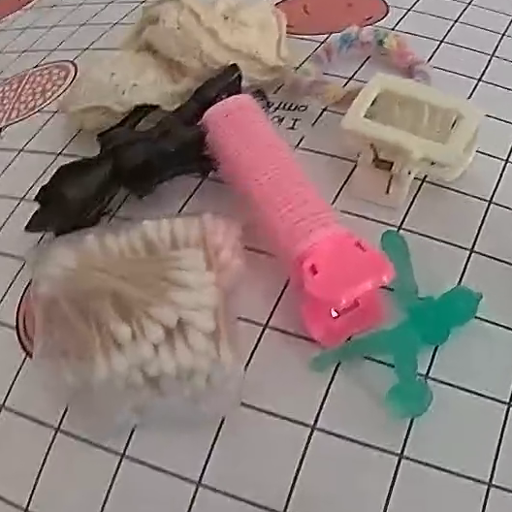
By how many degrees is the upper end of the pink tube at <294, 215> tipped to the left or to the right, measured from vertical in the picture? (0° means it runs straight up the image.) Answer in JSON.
{"direction": "left", "degrees": 35}
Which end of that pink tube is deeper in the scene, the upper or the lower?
Upper
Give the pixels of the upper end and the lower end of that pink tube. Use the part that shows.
<216, 104> and <374, 328>
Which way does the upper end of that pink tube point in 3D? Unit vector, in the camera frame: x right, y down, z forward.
[-0.46, -0.70, 0.55]
